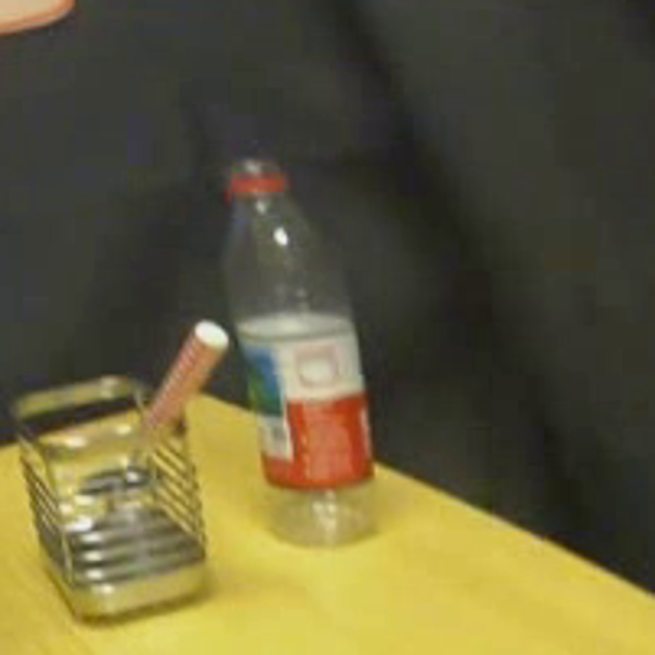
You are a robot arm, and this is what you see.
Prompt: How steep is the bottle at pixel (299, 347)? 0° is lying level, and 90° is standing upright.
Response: 79°

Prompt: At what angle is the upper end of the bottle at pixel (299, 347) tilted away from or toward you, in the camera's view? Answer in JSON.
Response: {"direction": "toward", "degrees": 6}

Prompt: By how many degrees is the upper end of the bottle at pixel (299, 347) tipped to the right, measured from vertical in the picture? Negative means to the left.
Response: -13

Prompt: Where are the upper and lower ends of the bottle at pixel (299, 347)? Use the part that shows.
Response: (247, 158) and (333, 540)

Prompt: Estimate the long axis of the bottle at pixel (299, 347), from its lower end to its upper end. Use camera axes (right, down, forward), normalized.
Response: (-0.14, -0.99, -0.09)

